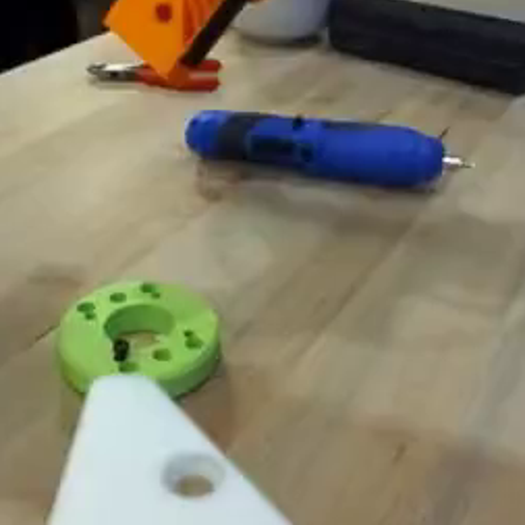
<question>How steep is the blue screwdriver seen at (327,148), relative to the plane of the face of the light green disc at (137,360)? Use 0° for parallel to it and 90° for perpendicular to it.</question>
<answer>2 deg</answer>
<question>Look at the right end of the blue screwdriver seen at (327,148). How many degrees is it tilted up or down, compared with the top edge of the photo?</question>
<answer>Down by 7 deg</answer>
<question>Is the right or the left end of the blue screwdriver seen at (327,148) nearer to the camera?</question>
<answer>Right</answer>
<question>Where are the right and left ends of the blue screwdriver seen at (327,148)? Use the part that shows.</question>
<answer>(470,166) and (186,130)</answer>
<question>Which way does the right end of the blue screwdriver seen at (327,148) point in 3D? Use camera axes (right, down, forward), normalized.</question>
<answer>x=0.96, y=0.15, z=-0.23</answer>
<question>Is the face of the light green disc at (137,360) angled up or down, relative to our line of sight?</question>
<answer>Up</answer>
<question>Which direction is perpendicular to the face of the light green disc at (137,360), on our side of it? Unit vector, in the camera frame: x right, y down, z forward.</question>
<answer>x=0.04, y=-0.83, z=-0.56</answer>
